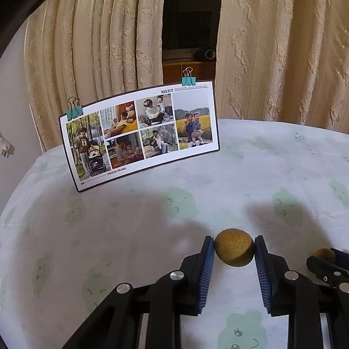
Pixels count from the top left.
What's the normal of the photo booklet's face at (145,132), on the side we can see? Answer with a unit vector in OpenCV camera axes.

[0.21, 0.28, -0.94]

